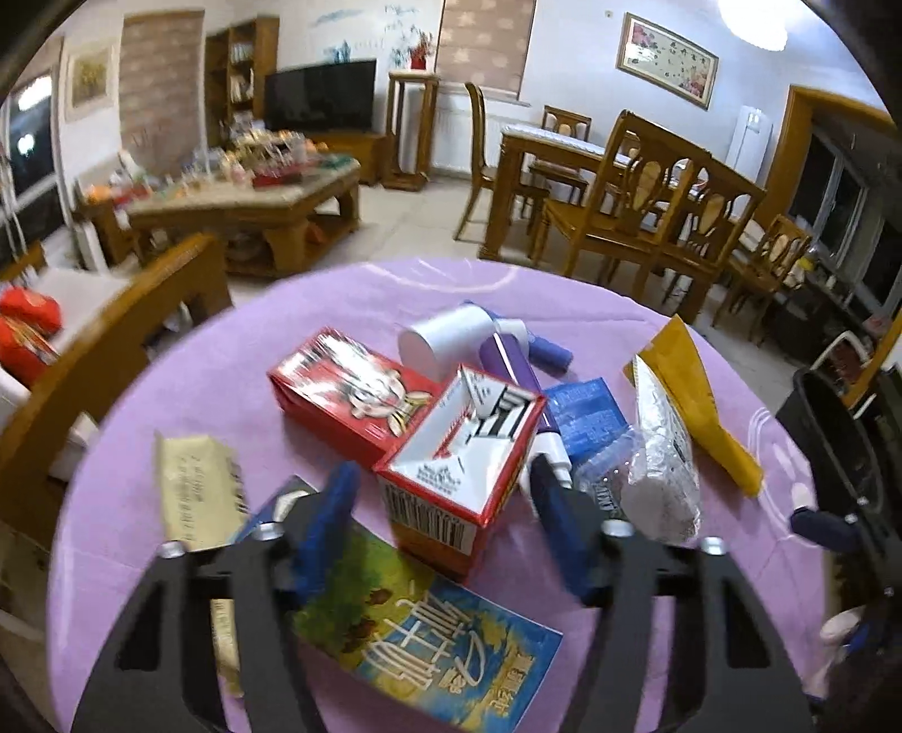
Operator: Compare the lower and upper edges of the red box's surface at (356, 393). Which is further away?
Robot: the upper edge
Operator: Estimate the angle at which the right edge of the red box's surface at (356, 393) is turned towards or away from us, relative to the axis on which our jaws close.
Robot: 6° away from us
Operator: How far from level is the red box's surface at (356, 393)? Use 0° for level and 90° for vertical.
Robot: 2°
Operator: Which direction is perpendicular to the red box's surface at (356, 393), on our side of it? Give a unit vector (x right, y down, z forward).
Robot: [0.13, -0.71, -0.70]
